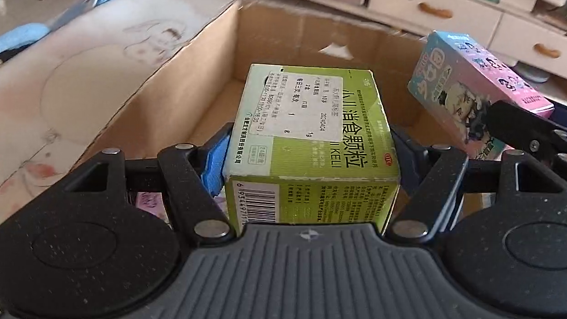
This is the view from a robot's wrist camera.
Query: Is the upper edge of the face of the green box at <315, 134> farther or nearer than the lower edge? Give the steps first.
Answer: Normal (right, down, forward): (0.00, -0.62, -0.78)
Result: farther
